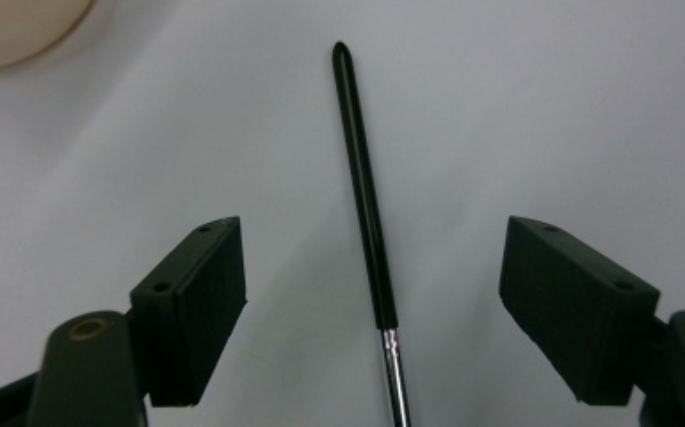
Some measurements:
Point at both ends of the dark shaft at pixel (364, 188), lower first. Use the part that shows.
(388, 329) and (338, 43)
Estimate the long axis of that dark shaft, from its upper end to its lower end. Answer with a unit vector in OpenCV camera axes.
x=0.17, y=0.98, z=-0.08
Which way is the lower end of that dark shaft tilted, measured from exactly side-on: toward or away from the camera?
Toward the camera
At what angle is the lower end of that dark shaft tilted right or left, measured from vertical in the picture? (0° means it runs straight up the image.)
10 degrees right
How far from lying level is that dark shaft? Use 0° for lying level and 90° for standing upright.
0 degrees
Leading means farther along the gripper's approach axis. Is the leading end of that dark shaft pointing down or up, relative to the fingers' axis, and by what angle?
68 degrees up
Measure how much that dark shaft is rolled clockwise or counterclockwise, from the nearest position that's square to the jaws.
10 degrees counterclockwise
